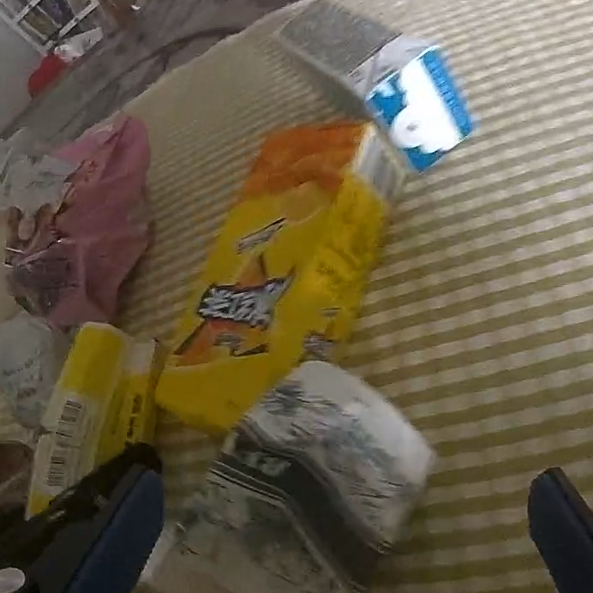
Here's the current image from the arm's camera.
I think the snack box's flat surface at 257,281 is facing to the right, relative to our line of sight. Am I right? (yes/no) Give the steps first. Normal (right, down, forward): (-0.54, -0.44, -0.72)
Result: no
